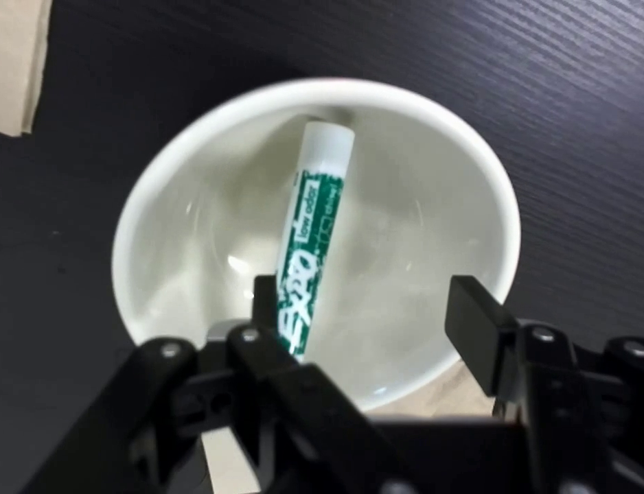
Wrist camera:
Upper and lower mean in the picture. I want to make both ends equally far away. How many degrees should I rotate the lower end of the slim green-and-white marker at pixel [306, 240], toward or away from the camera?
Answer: turn it toward the camera by 3 degrees
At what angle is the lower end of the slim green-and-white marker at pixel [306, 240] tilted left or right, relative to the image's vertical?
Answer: left by 10 degrees
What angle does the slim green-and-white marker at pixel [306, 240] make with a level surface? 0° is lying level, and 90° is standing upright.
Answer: 26 degrees
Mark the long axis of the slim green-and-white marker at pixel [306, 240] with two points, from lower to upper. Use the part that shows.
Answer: [285, 357] and [327, 122]
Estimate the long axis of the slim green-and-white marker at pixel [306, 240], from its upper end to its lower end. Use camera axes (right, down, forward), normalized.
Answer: [-0.17, 0.98, 0.06]
